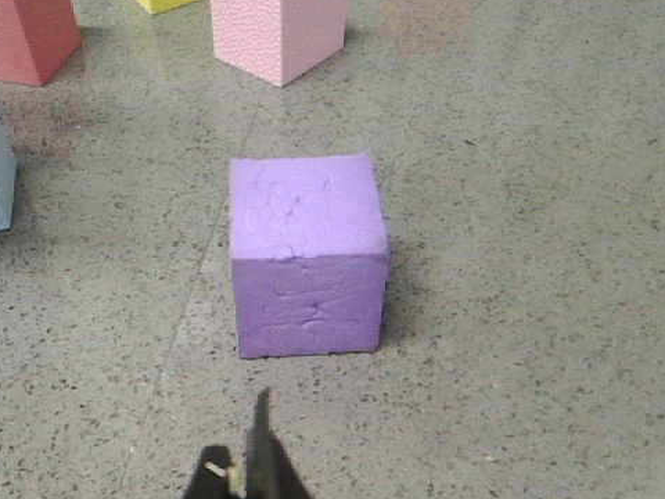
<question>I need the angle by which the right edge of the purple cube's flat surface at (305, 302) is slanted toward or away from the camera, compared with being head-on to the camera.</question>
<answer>8 degrees away</answer>
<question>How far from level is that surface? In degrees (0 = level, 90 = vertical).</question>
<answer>89 degrees</answer>
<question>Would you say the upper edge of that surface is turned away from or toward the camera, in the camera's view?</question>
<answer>toward</answer>
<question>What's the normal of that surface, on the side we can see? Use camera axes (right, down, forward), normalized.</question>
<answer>[0.12, 0.68, -0.73]</answer>
